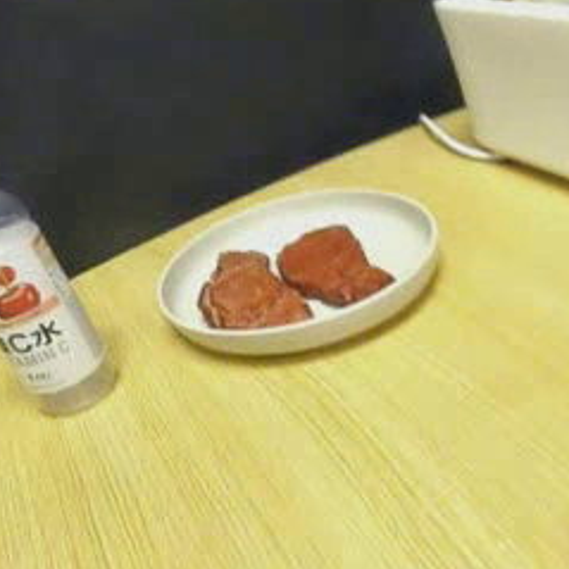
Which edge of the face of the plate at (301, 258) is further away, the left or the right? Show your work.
Normal (right, down, forward): (-0.31, -0.79, -0.53)
Result: the left edge
